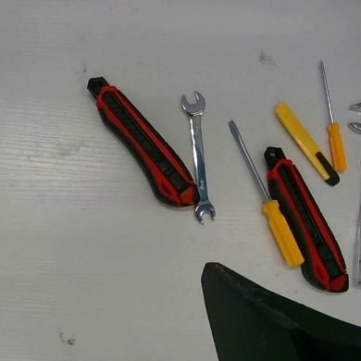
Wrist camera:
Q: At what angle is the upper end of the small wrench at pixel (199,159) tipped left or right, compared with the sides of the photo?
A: Left by 6°.
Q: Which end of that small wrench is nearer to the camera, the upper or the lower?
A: Lower.
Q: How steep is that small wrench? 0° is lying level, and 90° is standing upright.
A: 1°.
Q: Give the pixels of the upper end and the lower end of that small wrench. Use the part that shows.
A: (191,91) and (205,224)
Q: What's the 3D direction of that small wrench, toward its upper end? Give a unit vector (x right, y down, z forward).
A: x=-0.11, y=-0.97, z=0.19
